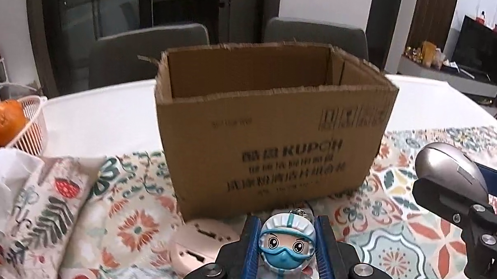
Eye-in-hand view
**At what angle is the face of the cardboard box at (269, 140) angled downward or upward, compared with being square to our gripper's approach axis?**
Down by 28 degrees

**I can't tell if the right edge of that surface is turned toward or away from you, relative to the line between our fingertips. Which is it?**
Away

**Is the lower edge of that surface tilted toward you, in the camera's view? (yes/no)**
No

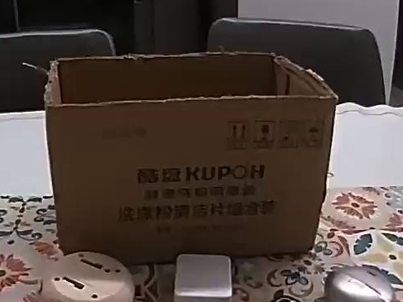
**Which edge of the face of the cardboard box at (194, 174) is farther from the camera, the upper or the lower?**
Lower

